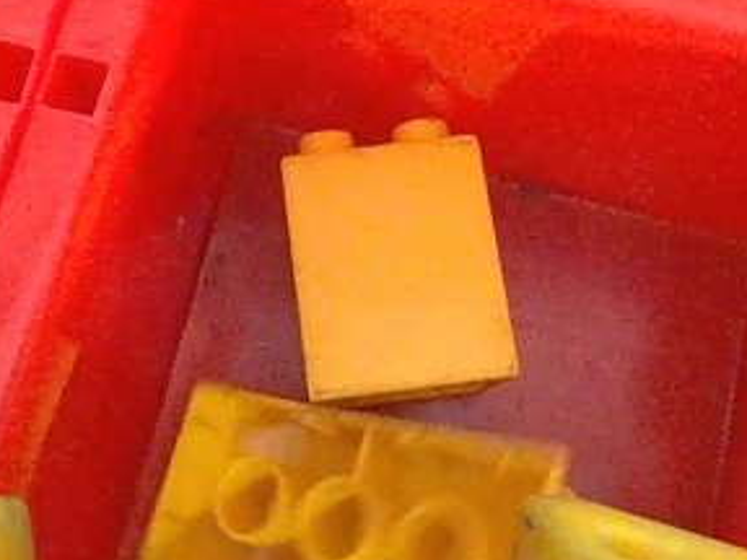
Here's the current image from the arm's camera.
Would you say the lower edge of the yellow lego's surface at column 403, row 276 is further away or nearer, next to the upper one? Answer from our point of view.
Nearer.

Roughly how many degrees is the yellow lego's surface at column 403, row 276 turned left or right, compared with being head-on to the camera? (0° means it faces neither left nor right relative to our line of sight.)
Right by 3°.

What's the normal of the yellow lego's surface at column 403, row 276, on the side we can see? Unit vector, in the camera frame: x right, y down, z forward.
[0.03, -0.15, -0.99]

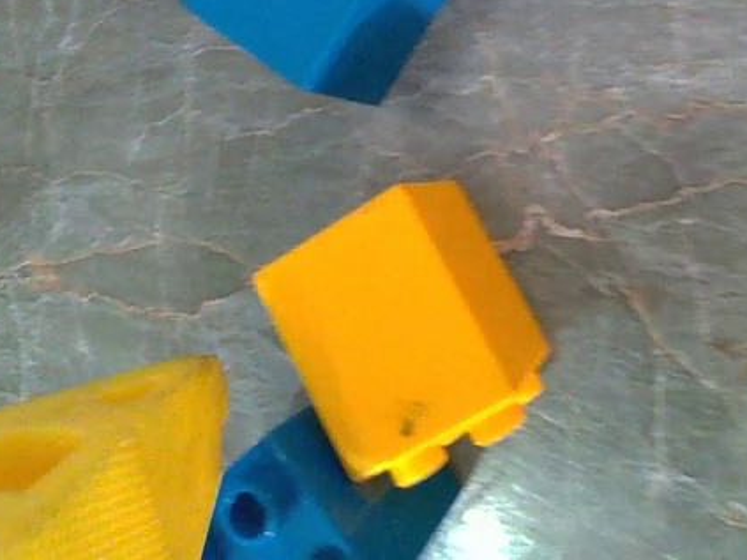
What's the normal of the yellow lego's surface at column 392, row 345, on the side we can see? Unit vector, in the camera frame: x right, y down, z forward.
[-0.40, 0.13, -0.91]

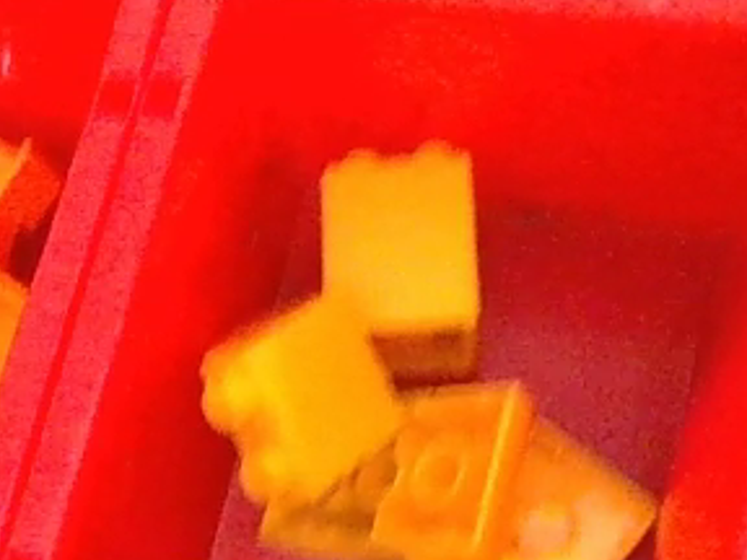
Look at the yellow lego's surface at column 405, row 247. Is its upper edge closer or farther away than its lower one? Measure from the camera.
Farther away.

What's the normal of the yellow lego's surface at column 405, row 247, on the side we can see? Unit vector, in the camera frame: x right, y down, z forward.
[-0.13, -0.39, -0.91]

